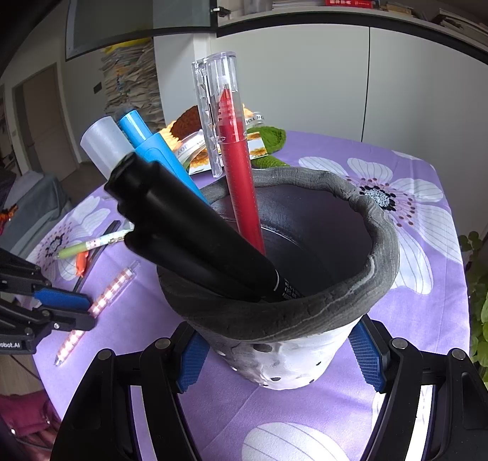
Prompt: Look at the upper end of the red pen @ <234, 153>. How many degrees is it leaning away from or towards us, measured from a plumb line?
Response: away by 11 degrees

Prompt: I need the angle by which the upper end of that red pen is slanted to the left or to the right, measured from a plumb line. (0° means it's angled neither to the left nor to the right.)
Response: left by 2 degrees

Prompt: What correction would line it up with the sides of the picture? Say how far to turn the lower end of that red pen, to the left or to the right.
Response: turn it left by 10 degrees

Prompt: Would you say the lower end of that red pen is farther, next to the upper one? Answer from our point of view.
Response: yes

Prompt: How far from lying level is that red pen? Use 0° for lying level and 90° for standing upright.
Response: 78 degrees

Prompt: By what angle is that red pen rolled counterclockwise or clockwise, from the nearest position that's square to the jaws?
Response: CCW by 7 degrees

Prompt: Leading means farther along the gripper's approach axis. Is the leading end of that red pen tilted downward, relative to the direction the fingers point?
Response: yes

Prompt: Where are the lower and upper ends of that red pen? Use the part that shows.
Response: <255, 255> and <219, 52>

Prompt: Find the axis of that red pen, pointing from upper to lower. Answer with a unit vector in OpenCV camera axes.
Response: x=0.20, y=0.85, z=0.49

